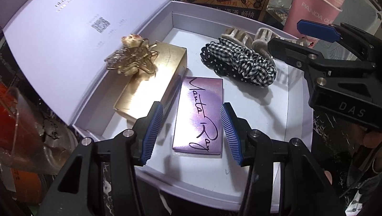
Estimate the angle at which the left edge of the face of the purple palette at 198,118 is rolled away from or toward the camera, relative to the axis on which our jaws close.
0 degrees
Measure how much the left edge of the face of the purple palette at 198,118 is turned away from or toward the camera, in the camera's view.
Toward by 4 degrees
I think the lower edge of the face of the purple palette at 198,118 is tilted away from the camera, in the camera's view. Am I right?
No
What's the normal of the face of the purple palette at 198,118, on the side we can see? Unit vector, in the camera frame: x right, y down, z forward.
x=0.03, y=-0.33, z=-0.94
